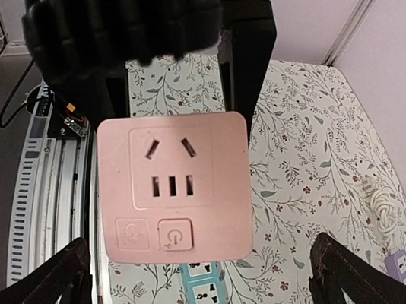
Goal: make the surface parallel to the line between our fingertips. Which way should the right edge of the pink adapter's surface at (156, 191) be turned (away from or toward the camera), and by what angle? turn it 1 deg toward the camera
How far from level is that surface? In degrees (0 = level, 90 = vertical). 29 deg
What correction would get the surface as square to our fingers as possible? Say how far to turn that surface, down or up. turn it 35 deg down
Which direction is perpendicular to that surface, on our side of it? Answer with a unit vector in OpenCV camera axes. x=0.02, y=-0.05, z=-1.00
